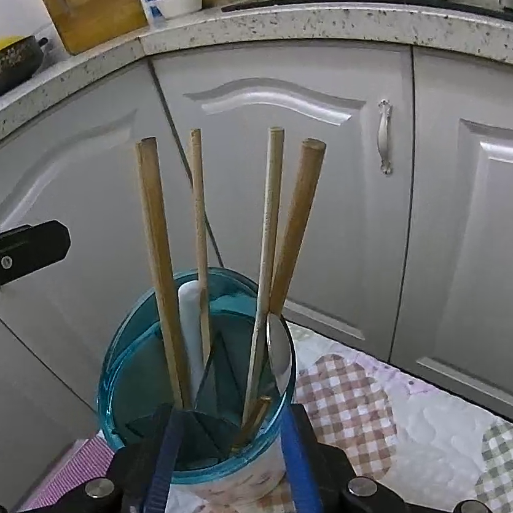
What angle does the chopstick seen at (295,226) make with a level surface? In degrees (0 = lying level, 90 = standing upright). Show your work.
Ends: upper (316,139); lower (272,313)
Axis, lower to upper (right, down, forward): (0.12, -0.71, -0.69)
Up: (-0.19, -0.74, -0.65)
Result: 72°
